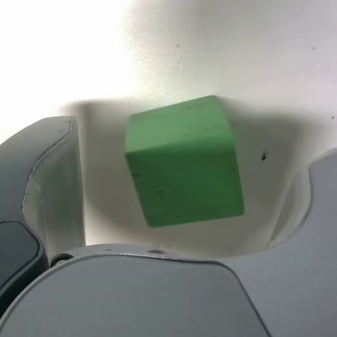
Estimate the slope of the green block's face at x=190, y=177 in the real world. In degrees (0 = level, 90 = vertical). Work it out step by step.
Normal (right, down, forward): (0.08, 0.48, -0.87)
Up: (0.06, 0.52, -0.85)
Result: 3 degrees
